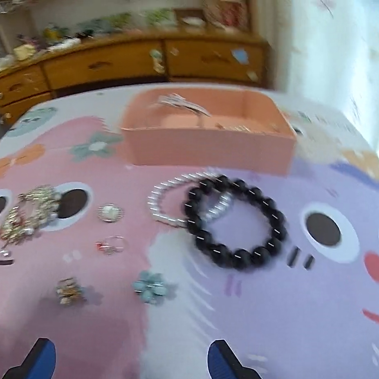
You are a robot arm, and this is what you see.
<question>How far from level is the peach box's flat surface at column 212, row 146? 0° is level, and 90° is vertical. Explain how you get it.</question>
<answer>Normal (right, down, forward): [-0.06, 0.68, -0.73]
Up: [0.00, -0.74, -0.67]
Result: 90 deg.</answer>
